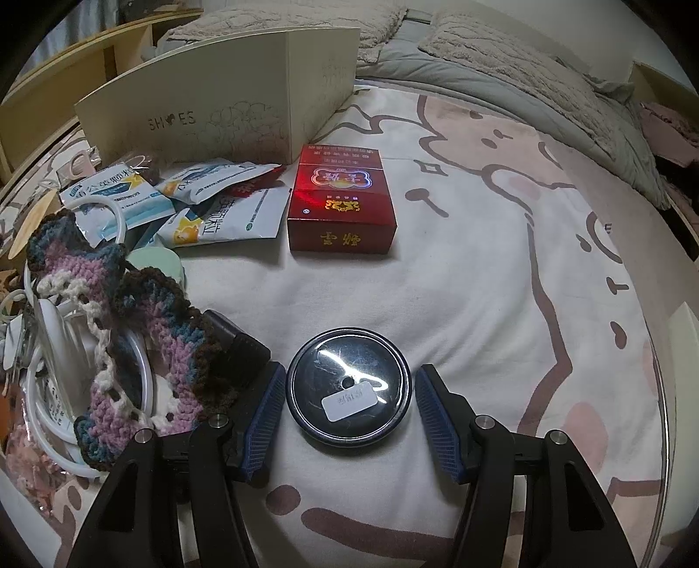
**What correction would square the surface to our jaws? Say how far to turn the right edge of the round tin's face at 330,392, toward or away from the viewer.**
0°

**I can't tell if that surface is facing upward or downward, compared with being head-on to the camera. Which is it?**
up

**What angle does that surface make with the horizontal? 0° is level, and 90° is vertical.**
4°

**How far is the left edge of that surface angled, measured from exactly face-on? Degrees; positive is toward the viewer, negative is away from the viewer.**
-4

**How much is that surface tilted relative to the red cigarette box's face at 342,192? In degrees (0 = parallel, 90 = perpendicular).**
6°

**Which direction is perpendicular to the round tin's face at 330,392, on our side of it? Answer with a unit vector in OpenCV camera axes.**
(-0.01, -0.60, -0.80)

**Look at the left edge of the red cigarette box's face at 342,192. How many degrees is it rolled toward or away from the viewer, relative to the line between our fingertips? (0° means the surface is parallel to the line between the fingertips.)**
toward by 6°

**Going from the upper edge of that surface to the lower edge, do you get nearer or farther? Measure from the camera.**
nearer

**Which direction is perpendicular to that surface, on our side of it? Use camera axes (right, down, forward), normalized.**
(0.10, -0.58, -0.81)

